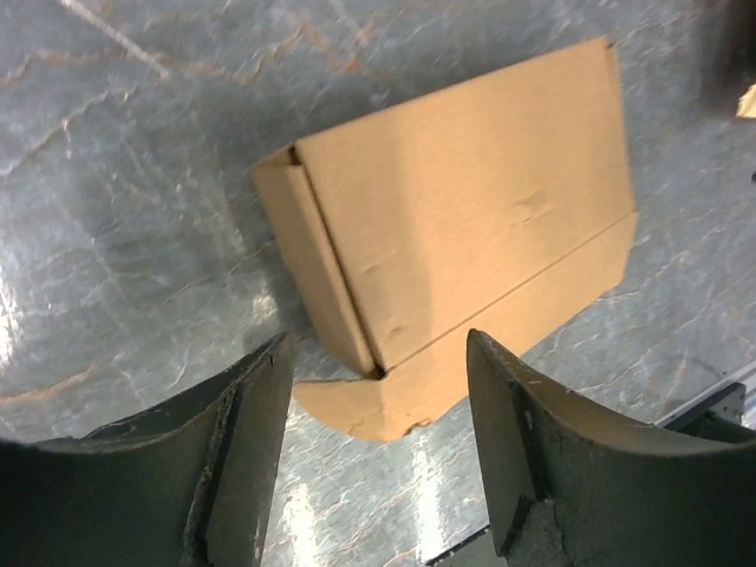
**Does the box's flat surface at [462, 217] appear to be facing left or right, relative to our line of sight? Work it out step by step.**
Normal (right, down, forward): [0.51, 0.13, -0.85]
Result: right

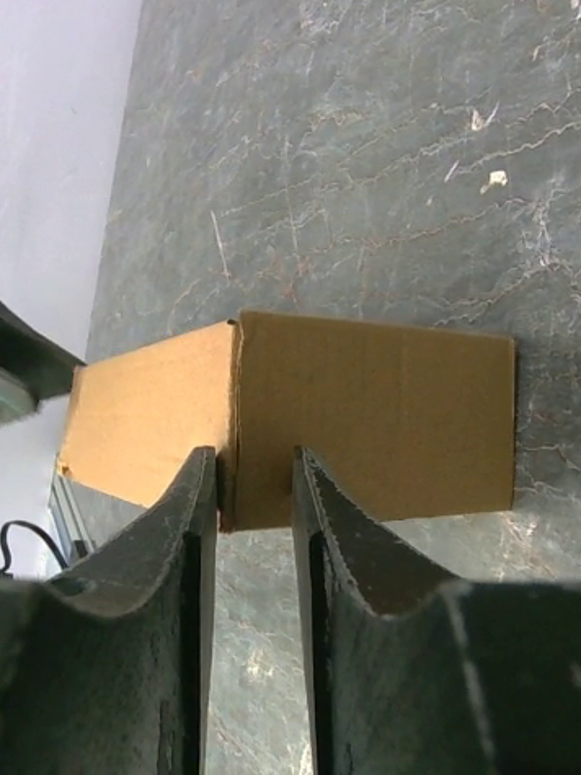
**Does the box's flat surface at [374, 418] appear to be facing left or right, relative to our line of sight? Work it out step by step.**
Normal (right, down, forward): [0.50, 0.00, -0.87]
Result: right

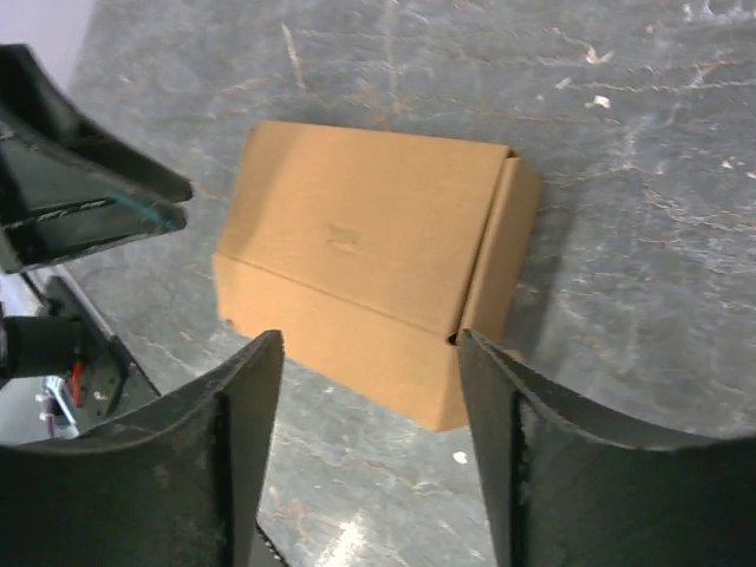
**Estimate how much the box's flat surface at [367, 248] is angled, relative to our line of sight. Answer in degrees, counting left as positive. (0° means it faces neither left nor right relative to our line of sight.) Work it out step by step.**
Normal (right, down, forward): [-0.51, -0.13, -0.85]
Result: 33

